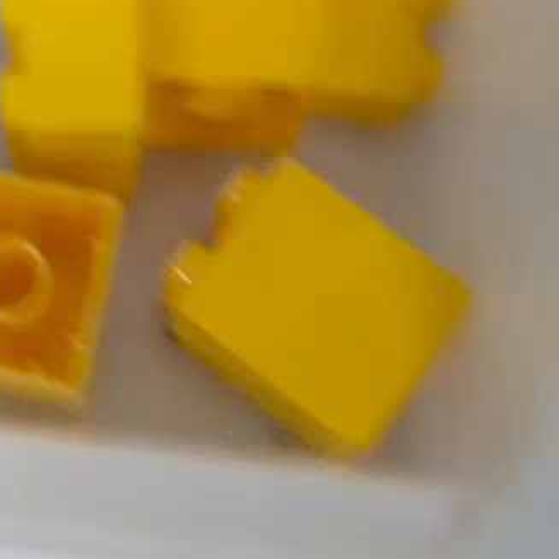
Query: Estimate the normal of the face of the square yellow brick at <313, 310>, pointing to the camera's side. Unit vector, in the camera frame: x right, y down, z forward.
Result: [0.13, -0.19, -0.97]
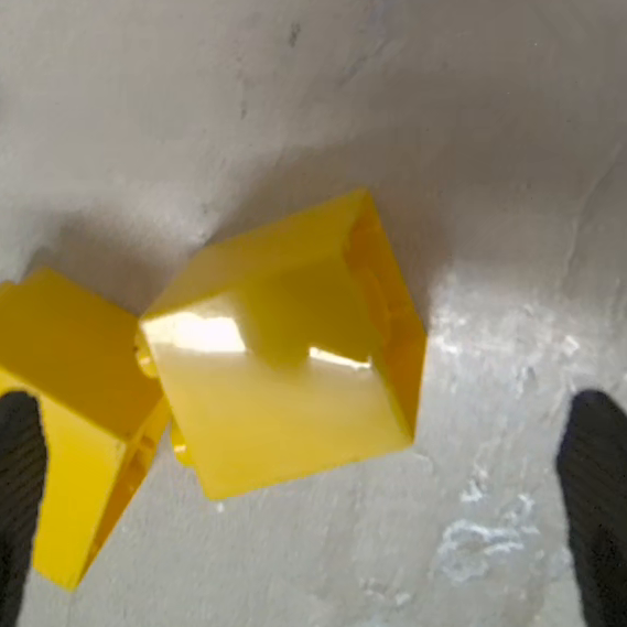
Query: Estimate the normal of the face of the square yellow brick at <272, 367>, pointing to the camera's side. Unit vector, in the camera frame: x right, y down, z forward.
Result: [-0.21, 0.43, -0.88]
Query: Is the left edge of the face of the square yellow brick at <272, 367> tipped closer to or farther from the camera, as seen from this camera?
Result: farther from the camera
